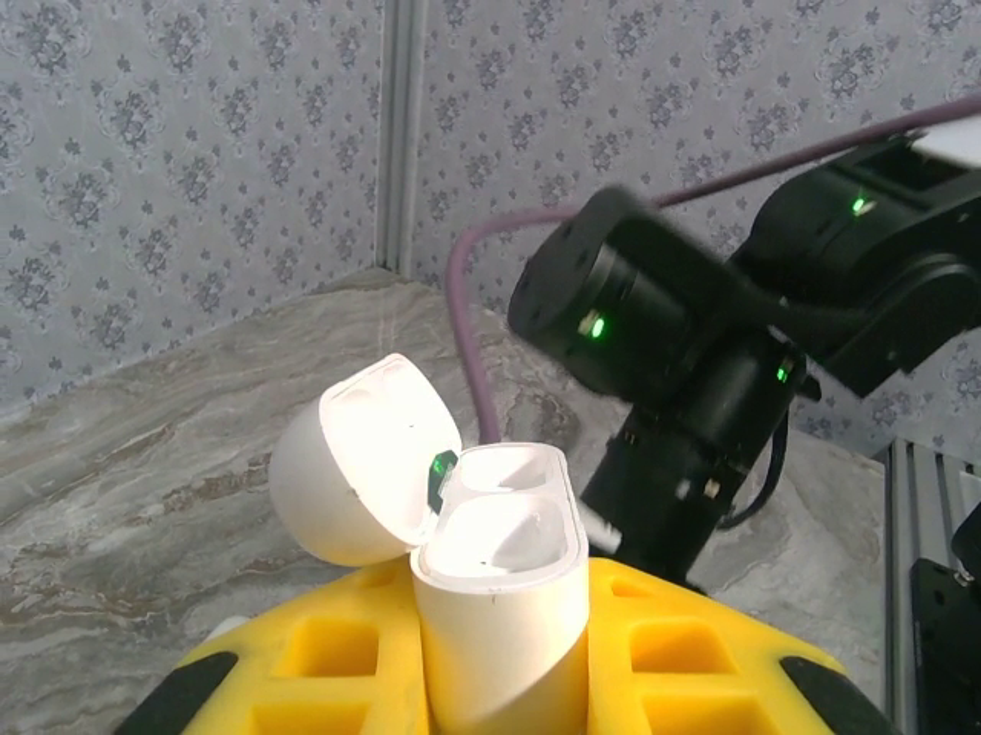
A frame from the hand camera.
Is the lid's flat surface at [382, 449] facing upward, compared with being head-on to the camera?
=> Yes.
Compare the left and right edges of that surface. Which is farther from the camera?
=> The right edge.
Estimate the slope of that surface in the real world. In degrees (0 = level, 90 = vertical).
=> 51 degrees.
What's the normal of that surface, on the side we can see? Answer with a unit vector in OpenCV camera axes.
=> [0.84, -0.52, -0.16]
